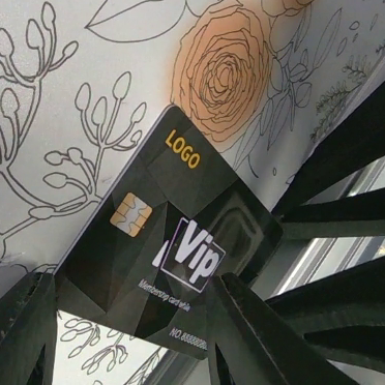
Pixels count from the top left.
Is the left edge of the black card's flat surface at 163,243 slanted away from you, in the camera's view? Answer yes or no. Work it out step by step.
Normal (right, down, forward): x=0.72, y=0.37, z=-0.58
Result: no
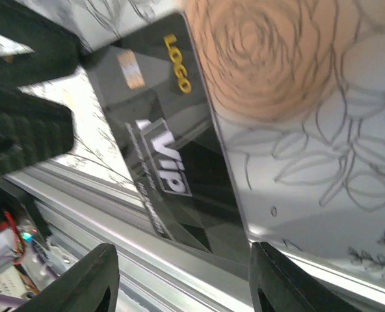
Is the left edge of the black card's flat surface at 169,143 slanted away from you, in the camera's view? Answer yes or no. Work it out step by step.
Normal (right, down, forward): x=-0.60, y=0.46, z=-0.65
Result: yes
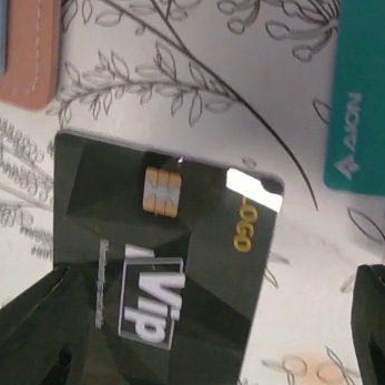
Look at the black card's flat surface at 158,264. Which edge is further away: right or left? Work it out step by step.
Normal (right, down, forward): x=-0.24, y=0.49, z=-0.84
Result: the left edge
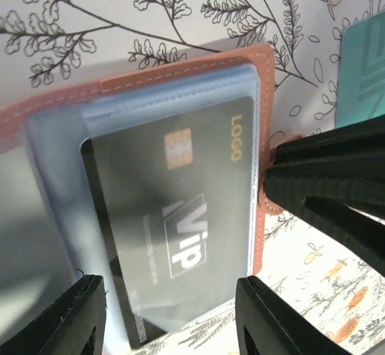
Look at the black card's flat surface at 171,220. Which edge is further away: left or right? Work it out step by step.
Normal (right, down, forward): x=0.50, y=0.38, z=-0.78
Result: the right edge
